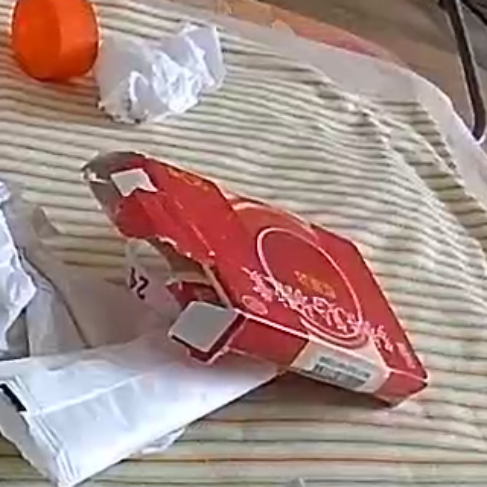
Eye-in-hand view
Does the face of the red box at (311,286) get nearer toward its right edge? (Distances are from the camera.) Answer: No
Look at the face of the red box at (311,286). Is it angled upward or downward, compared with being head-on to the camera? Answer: Upward
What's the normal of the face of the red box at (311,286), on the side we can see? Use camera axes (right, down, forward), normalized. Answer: (0.69, -0.64, -0.34)
